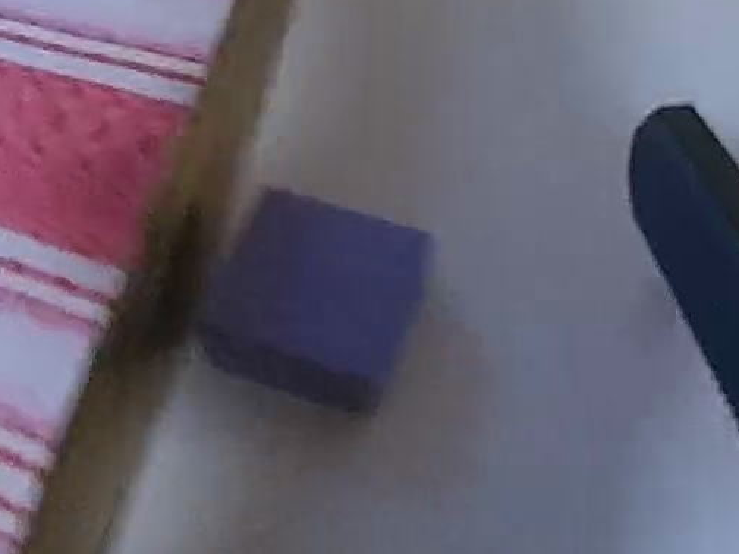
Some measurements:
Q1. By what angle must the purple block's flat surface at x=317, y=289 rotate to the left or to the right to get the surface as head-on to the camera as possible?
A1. 0°.

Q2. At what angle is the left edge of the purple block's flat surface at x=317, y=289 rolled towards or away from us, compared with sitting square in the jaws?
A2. Away by 1°.

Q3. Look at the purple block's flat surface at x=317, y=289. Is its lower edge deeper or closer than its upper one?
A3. Closer.

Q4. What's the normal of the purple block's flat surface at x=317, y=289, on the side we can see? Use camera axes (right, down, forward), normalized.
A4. (0.05, -0.48, -0.88)

